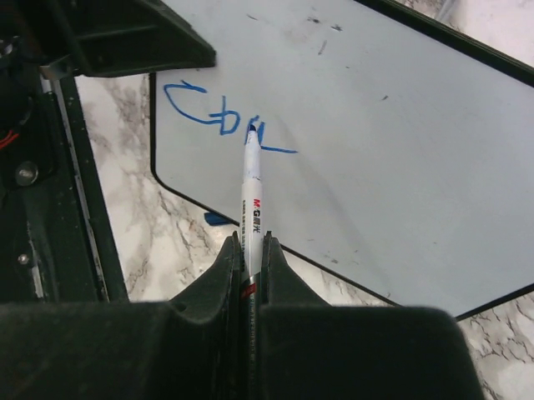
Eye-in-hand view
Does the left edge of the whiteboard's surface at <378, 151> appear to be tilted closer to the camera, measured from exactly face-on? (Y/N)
N
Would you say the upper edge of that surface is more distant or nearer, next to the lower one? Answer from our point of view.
nearer
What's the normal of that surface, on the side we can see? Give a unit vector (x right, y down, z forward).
[-0.39, 0.65, -0.65]
